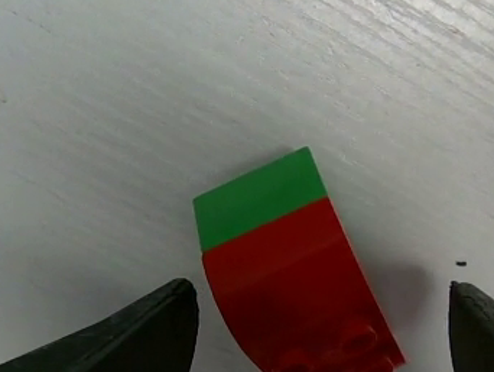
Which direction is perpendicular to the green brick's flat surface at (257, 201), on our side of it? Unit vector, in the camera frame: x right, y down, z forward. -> x=-0.40, y=-0.76, z=-0.51
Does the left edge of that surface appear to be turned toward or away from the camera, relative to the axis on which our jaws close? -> Away
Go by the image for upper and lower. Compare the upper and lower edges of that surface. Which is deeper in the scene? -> Upper
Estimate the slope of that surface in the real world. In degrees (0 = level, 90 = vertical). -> 68°
